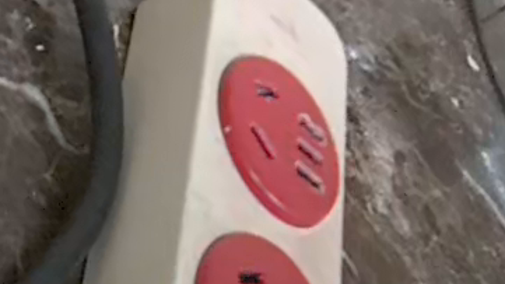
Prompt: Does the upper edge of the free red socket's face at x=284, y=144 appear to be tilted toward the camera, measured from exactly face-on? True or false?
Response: False

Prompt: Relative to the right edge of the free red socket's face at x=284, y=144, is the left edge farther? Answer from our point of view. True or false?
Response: False

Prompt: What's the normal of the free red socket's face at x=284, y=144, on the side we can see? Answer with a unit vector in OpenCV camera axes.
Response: x=0.74, y=-0.41, z=-0.53

